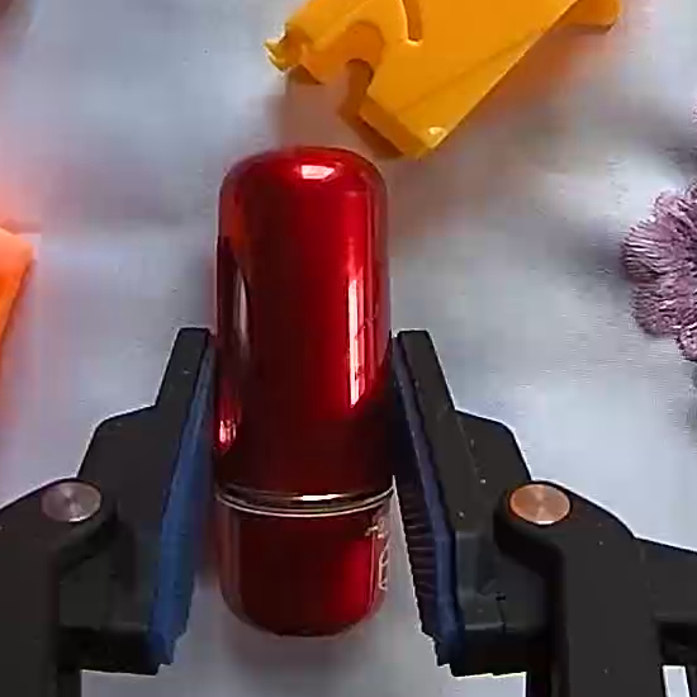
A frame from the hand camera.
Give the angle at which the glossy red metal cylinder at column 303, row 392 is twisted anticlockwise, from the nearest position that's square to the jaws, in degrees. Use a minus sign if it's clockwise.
0
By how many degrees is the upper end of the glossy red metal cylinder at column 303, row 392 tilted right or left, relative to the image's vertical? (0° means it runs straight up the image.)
0 degrees
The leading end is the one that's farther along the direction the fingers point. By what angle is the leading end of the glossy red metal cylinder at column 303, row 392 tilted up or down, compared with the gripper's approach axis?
Up by 64 degrees
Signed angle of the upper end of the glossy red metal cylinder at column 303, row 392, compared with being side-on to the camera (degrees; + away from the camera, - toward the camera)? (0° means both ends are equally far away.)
-7
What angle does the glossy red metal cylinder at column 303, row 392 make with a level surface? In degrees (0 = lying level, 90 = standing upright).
5 degrees
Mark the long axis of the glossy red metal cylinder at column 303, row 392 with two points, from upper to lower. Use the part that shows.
column 305, row 146 and column 301, row 636
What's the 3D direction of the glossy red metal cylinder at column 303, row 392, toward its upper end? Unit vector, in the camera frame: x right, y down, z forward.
[0.00, -1.00, -0.05]
